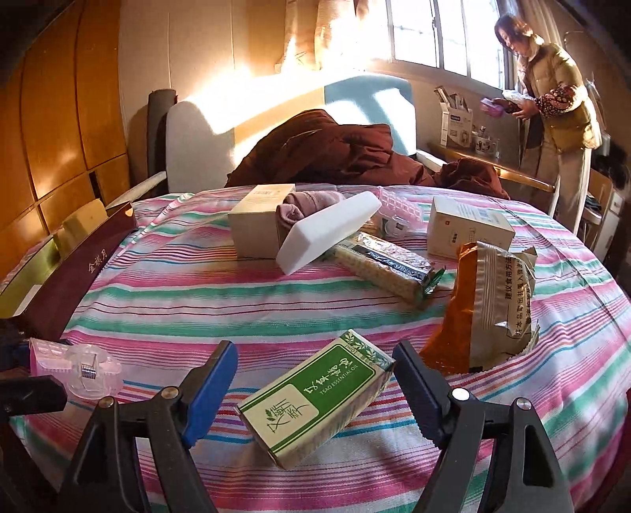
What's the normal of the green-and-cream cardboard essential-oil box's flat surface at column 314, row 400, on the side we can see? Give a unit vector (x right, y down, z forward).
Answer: (-0.01, -0.84, -0.54)
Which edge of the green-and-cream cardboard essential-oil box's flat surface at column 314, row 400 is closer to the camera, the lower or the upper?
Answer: lower
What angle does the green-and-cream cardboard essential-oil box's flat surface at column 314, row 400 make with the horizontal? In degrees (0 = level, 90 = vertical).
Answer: 1 degree
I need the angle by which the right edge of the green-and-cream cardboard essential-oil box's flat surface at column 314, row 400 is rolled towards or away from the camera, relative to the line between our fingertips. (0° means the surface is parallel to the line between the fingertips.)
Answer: 1 degree towards
